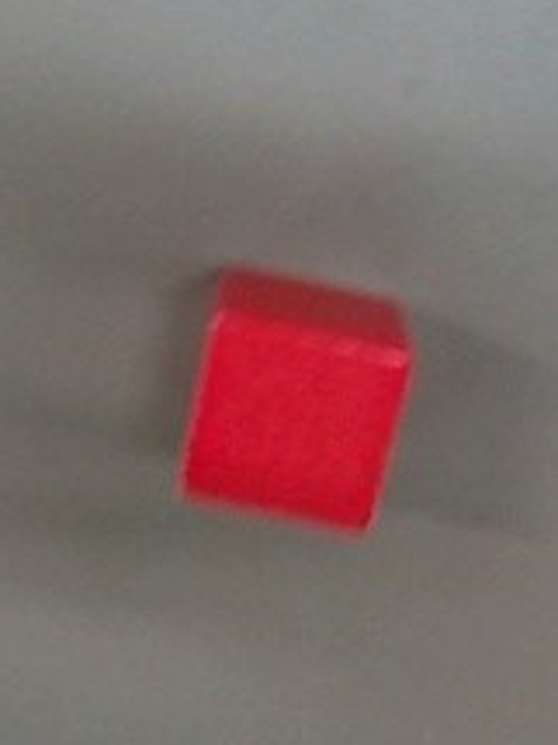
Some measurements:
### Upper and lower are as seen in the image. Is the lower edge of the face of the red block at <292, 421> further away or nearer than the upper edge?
Further away

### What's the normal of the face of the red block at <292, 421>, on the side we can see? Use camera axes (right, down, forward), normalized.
x=0.00, y=0.29, z=-0.96

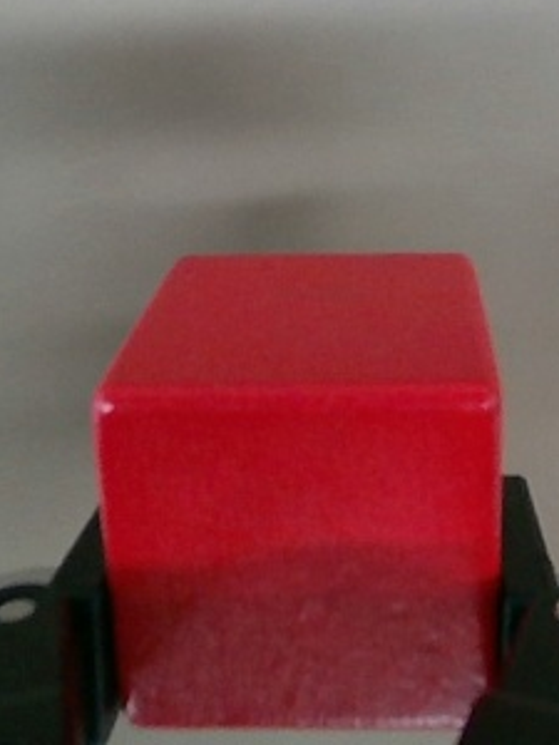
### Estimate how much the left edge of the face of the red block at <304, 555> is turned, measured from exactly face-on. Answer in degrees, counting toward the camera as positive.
-5

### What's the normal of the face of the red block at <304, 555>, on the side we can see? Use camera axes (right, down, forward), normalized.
x=-0.10, y=0.37, z=-0.93

